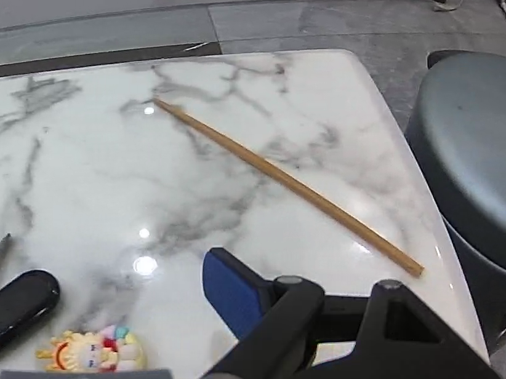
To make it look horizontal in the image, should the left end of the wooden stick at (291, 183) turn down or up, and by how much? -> turn it down by 33 degrees
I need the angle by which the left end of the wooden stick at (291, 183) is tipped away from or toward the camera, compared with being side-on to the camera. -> away by 19 degrees
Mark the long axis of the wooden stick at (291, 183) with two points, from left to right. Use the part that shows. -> (154, 98) and (422, 273)
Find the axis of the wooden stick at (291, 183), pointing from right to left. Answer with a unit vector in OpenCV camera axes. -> x=-0.78, y=-0.52, z=0.35
